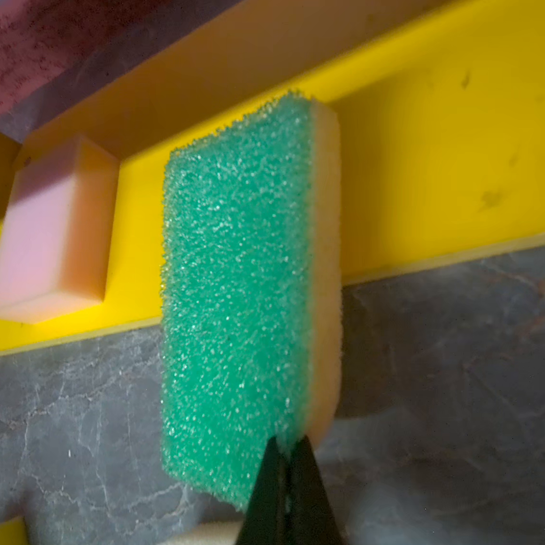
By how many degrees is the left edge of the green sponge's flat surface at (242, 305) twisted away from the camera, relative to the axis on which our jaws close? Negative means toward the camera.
34
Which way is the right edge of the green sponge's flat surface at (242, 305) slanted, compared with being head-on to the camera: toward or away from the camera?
Toward the camera.
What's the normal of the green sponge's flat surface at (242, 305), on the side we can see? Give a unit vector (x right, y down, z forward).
[-0.58, -0.13, -0.81]
